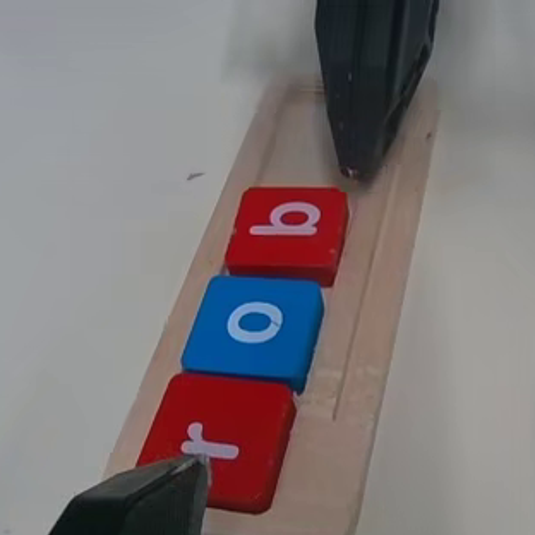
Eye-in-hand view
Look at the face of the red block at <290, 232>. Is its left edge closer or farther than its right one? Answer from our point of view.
farther

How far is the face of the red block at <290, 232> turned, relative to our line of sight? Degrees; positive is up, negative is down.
47

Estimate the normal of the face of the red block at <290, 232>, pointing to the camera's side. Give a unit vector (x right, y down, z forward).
x=-0.21, y=-0.69, z=-0.70

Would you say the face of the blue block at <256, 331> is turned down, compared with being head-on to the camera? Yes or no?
no

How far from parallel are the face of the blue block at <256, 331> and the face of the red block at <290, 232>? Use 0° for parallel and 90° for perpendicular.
1°

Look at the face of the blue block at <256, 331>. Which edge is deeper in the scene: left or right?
left

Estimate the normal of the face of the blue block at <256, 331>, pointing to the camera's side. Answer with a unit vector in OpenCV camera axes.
x=-0.20, y=-0.69, z=-0.69

